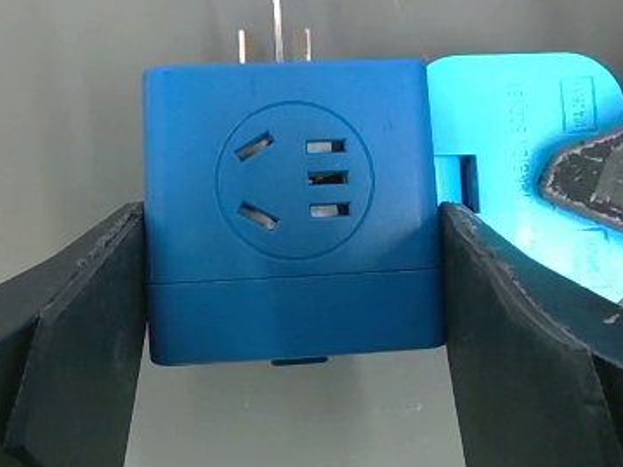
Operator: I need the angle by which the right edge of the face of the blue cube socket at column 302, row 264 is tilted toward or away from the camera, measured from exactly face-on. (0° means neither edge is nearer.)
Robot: away by 3 degrees
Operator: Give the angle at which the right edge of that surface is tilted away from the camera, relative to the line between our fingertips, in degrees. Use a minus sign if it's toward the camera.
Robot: 4
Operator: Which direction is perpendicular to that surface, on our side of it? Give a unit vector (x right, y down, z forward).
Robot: (0.07, -0.01, -1.00)
